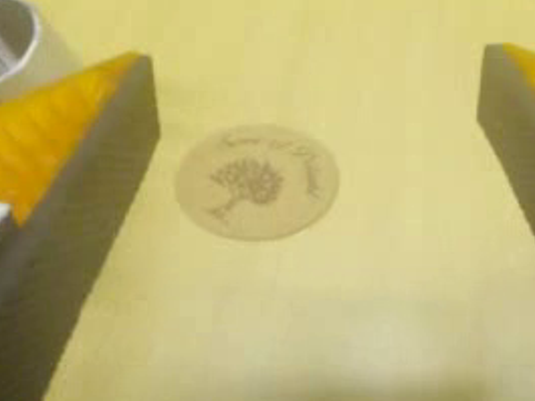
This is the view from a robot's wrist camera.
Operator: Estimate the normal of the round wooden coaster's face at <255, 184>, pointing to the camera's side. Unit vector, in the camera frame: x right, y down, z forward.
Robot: (-0.18, -0.39, -0.90)
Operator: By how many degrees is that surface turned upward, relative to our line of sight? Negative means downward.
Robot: 25
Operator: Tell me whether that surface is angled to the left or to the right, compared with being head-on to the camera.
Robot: to the left
